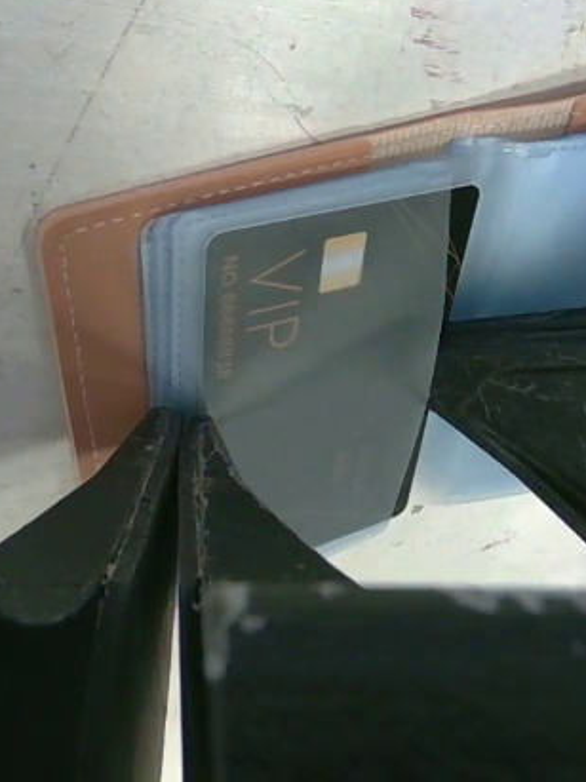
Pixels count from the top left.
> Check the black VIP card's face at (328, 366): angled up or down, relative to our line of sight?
down
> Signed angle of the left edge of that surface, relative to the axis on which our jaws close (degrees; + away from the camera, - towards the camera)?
-23
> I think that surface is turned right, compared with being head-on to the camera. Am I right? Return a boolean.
true
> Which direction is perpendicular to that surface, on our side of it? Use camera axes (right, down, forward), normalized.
x=0.46, y=0.57, z=-0.68
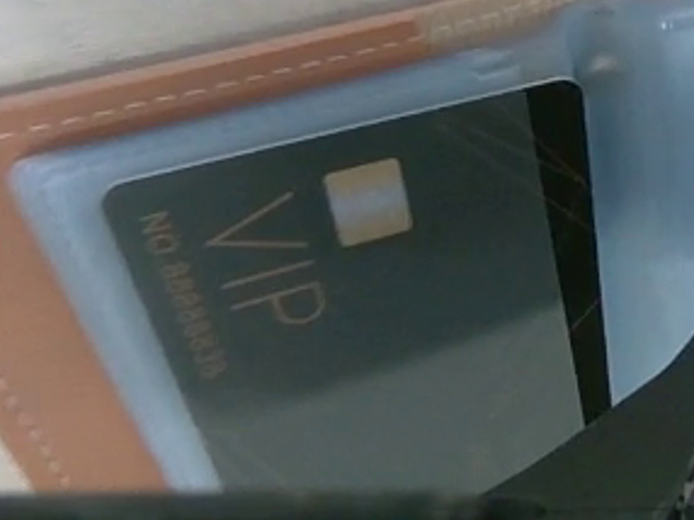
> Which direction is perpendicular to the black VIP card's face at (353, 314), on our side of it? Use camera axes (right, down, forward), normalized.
x=0.16, y=0.55, z=-0.82
